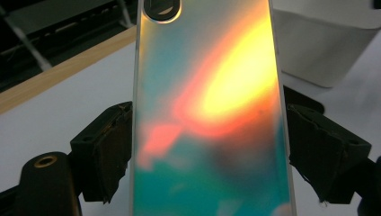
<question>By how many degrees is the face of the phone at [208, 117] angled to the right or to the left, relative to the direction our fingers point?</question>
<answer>0 degrees</answer>
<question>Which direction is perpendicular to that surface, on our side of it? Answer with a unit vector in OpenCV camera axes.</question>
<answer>(0.00, -0.12, -0.99)</answer>
